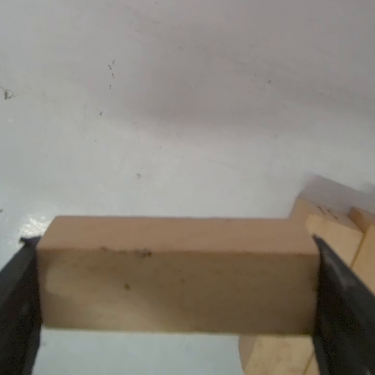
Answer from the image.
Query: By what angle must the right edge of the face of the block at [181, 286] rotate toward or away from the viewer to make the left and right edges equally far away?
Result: Turn it away from the viewer by 2°
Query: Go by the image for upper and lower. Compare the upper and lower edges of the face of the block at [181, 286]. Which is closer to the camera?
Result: The upper edge
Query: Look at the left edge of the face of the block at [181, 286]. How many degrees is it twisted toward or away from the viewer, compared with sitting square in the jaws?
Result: Away from the viewer by 3°
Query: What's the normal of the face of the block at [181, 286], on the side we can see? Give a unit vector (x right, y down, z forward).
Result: x=-0.01, y=0.47, z=-0.88
